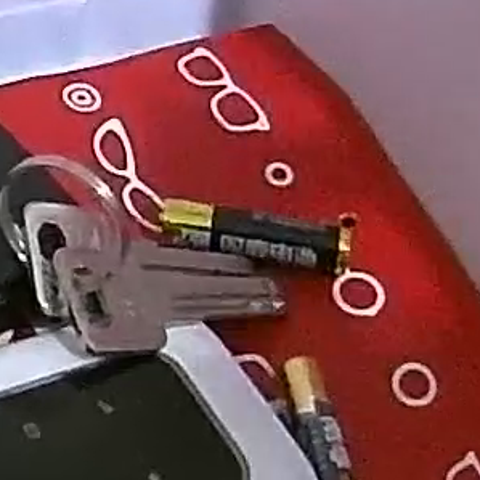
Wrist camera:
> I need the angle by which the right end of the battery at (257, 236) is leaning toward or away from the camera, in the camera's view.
toward the camera by 1 degree
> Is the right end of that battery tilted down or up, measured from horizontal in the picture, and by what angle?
down by 11 degrees
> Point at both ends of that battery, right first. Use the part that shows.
(353, 255) and (159, 218)
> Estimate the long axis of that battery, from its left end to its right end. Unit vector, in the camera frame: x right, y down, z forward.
x=0.99, y=0.16, z=-0.02
